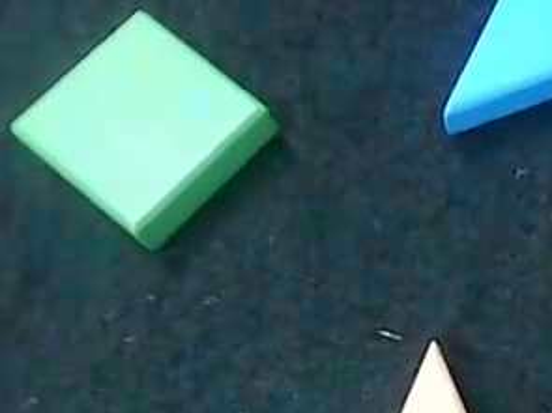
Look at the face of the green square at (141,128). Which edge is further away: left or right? The left edge.
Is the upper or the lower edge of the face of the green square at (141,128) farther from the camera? The upper edge.
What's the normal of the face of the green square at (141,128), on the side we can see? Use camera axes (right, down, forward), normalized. (-0.29, -0.45, -0.85)
